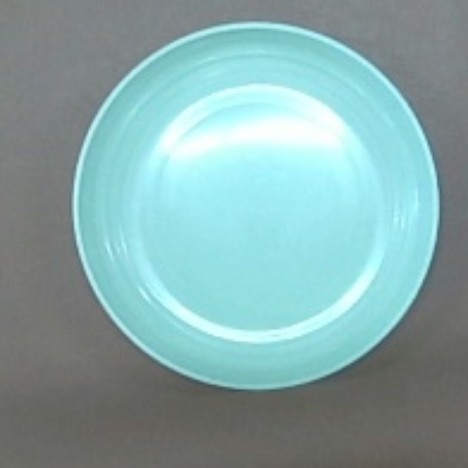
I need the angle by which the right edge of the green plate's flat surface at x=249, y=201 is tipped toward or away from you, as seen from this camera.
toward by 1 degree
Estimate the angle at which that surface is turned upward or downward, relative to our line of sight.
0 degrees
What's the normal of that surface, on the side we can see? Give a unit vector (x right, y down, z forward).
[-0.04, 0.03, -1.00]
